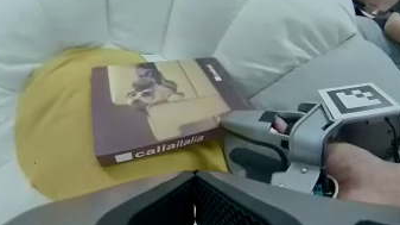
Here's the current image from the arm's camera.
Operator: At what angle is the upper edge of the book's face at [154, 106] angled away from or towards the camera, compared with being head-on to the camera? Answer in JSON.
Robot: {"direction": "away", "degrees": 39}
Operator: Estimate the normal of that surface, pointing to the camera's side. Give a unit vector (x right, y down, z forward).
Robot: x=0.22, y=-0.60, z=-0.77
